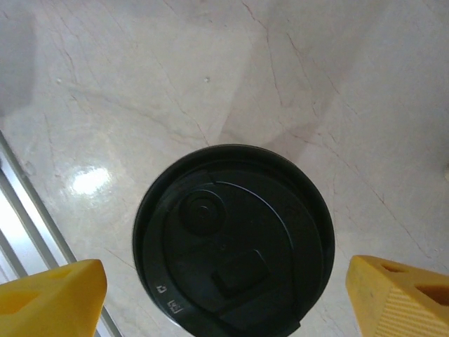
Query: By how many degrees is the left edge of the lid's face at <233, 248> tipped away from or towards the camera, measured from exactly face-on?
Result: 1° away.
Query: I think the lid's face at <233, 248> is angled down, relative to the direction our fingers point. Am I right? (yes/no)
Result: No.
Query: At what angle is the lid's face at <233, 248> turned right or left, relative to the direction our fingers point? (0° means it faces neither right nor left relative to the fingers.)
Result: 3° left.
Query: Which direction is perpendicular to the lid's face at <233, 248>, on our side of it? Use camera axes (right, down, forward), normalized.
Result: (-0.05, 0.06, -1.00)
